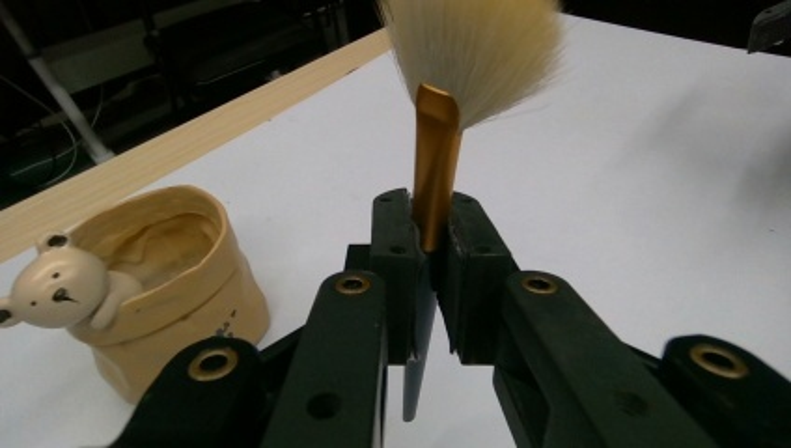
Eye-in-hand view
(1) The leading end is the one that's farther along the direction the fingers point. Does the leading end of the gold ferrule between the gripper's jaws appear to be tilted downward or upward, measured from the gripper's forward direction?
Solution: Down
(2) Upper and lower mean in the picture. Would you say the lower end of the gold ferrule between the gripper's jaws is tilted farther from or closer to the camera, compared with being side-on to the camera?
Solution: Farther
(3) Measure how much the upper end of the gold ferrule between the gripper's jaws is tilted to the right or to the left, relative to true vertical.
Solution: Right by 3°
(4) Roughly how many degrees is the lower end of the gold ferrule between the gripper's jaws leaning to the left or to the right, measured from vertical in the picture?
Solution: Left by 6°
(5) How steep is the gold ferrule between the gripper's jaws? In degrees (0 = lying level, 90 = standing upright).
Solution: 79°
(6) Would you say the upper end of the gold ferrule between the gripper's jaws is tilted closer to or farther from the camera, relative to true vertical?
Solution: Farther
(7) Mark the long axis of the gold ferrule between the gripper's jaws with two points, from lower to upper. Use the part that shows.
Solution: (426,251) and (444,86)
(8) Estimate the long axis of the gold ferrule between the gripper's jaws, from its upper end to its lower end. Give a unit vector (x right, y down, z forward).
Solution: (-0.04, 0.81, 0.59)
